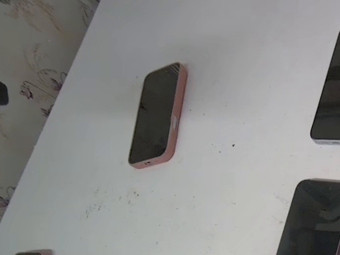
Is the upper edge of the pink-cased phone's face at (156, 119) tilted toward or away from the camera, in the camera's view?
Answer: away
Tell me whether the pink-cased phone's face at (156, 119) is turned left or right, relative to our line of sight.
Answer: left
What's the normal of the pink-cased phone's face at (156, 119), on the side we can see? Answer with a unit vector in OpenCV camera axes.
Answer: (-0.70, -0.52, -0.49)
